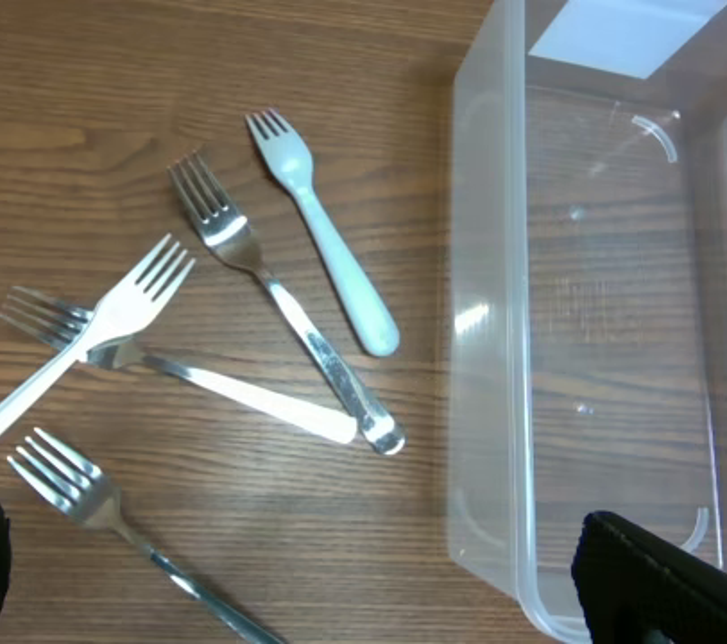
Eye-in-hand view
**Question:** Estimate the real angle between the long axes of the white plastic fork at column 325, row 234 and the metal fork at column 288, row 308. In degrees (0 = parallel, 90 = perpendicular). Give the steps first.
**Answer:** Ends: lower column 388, row 354; upper column 260, row 108
Axis, upper to lower (right, down, forward): (0.45, 0.89, -0.08)
Other ends: upper column 174, row 164; lower column 400, row 449
Other axis, lower to upper: (-0.62, -0.78, 0.00)
Result: 12°.

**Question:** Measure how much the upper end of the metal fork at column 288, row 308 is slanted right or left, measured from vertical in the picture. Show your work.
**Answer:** Ends: upper column 174, row 164; lower column 400, row 449
Result: 38° left.

